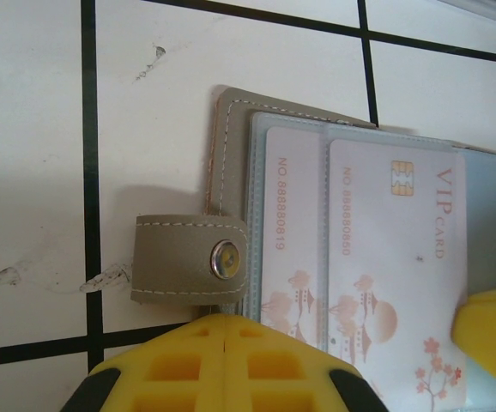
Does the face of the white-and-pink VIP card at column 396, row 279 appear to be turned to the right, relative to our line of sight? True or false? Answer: True.
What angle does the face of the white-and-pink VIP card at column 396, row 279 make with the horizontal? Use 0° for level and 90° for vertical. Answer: 2 deg.
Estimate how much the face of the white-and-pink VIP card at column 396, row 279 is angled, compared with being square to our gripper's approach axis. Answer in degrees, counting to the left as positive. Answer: -22
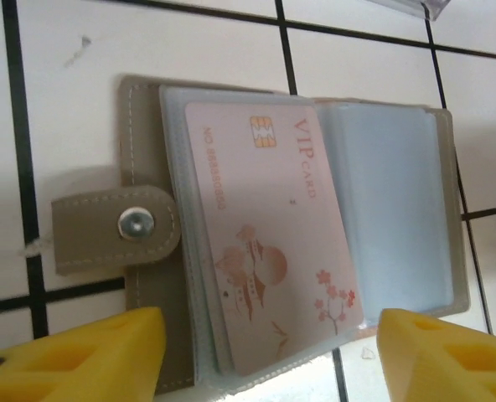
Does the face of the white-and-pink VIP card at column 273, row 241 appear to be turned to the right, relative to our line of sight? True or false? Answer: True.
